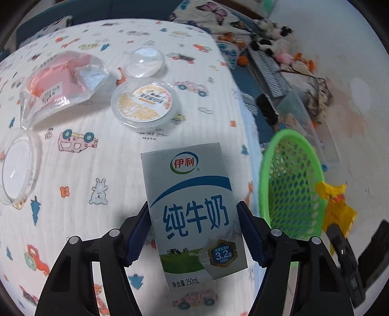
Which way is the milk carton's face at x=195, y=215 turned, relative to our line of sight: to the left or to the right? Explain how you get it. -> Normal (right, down, forward): [0.15, -0.35, -0.92]
Result: to the right
